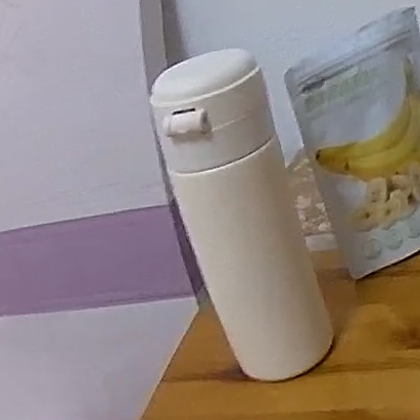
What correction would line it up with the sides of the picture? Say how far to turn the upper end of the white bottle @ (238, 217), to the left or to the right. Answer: turn it 17° right
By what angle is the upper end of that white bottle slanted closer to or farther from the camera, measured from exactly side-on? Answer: 25° closer
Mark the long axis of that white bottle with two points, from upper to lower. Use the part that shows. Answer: (198, 56) and (293, 376)
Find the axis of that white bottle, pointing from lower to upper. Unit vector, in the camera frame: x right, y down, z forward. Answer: (-0.30, -0.87, -0.39)
